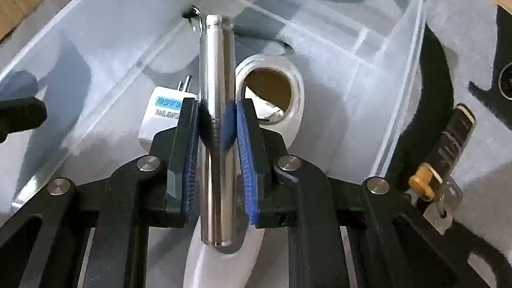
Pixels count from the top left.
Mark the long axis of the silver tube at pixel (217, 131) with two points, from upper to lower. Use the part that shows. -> (219, 15) and (214, 246)
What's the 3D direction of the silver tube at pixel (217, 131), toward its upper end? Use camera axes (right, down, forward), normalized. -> x=0.01, y=-0.99, z=-0.11
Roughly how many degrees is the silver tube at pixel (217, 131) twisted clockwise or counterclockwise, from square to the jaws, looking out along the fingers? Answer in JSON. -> {"direction": "CW", "degrees": 1}
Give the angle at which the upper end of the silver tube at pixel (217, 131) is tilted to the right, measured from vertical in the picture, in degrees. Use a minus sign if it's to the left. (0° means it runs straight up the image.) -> 1
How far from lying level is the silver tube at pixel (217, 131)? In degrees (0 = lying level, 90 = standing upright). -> 20 degrees.
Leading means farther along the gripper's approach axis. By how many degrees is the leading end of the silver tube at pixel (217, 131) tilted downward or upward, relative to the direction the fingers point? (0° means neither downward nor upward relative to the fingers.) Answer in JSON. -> {"direction": "up", "degrees": 60}
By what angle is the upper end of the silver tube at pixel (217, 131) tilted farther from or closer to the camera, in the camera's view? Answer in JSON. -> {"direction": "closer", "degrees": 4}
